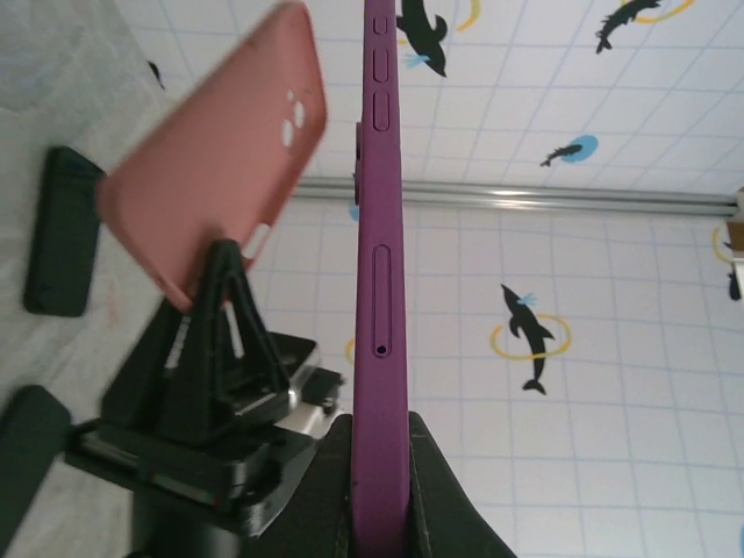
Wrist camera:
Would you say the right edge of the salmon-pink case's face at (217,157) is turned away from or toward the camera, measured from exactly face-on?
Away
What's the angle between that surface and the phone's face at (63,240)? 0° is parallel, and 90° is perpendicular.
17 deg
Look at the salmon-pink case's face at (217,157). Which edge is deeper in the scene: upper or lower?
Lower
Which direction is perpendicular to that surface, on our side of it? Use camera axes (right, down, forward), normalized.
(0.93, 0.23, -0.27)
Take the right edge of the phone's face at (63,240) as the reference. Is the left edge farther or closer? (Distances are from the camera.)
Closer
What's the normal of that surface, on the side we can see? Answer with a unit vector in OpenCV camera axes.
(1.00, 0.05, -0.04)
